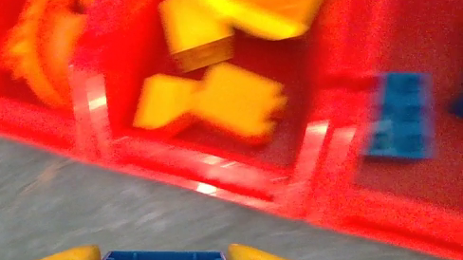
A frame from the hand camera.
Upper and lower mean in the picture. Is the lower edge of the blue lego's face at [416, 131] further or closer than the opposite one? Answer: Closer
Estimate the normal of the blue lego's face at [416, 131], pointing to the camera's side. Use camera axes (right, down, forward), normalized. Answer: [-0.04, -0.22, -0.97]
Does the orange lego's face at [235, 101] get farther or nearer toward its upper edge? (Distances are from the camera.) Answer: Farther
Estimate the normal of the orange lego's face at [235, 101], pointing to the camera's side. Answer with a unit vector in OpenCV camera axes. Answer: [-0.06, -0.21, -0.98]
